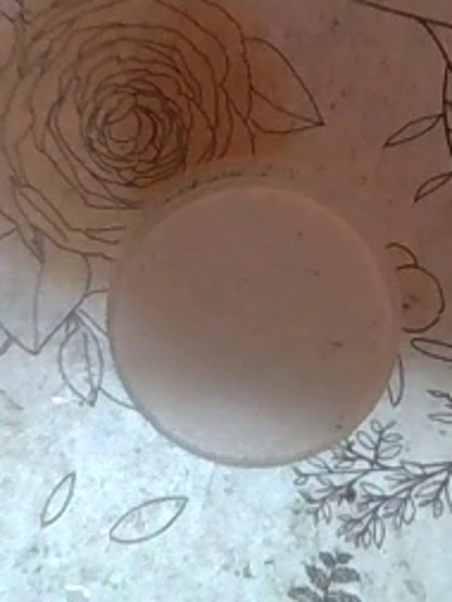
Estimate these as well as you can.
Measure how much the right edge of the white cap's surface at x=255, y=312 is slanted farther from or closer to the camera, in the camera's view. 2 degrees closer.
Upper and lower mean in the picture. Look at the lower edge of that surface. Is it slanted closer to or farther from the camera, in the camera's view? Farther.
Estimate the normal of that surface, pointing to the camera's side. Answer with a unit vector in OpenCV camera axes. [-0.06, 0.30, -0.95]
